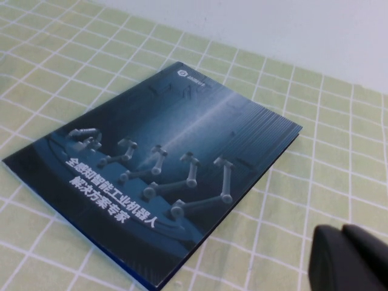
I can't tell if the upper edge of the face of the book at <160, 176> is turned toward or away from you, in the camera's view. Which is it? away
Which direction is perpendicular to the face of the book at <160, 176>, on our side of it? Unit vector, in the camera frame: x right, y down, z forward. (0.18, -0.68, -0.71)
